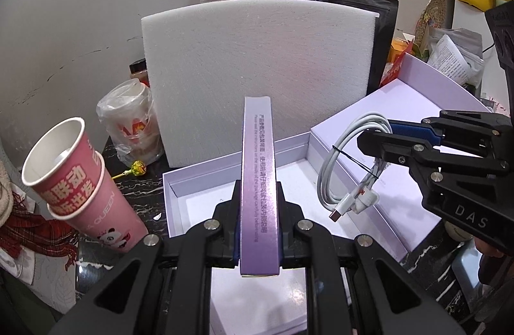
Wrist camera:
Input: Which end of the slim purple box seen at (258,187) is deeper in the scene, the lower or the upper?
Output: The upper end.
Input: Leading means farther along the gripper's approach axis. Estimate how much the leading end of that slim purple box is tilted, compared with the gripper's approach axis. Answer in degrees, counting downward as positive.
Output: -41
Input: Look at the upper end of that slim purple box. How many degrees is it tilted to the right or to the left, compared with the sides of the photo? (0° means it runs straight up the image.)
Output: To the left by 2 degrees.
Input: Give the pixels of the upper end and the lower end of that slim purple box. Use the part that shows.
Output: (256,96) and (261,276)
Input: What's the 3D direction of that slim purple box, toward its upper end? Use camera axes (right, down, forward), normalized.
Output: [-0.02, -0.91, 0.42]
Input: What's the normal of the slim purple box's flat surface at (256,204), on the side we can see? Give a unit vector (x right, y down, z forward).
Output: [0.02, -0.42, -0.91]
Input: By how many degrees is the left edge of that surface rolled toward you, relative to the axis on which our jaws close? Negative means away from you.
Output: 0
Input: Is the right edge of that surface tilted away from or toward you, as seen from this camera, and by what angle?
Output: Away from me by 1 degree.
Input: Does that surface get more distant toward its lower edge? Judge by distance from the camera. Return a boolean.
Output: False
